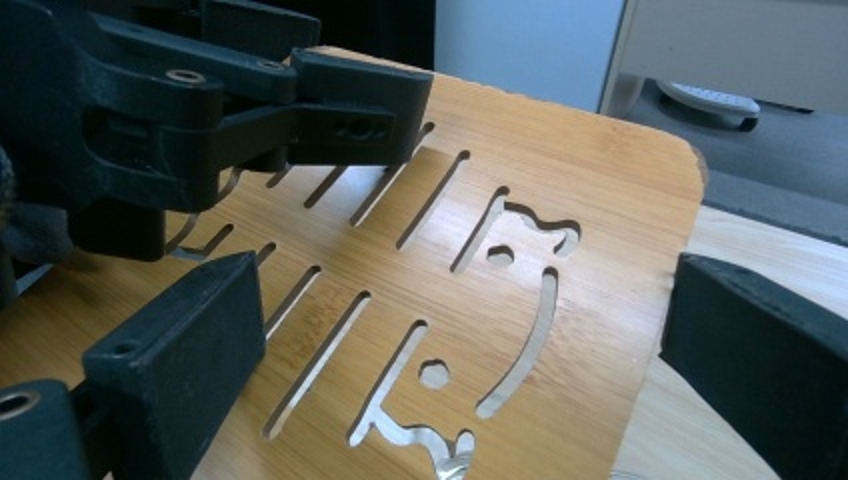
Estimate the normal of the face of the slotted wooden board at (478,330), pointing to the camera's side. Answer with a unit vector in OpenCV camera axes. (-0.16, -0.47, -0.87)
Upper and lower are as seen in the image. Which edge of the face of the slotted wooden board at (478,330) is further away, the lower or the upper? the upper edge
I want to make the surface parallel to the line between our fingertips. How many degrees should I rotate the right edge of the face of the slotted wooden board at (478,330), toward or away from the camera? turn it 10° away from the camera
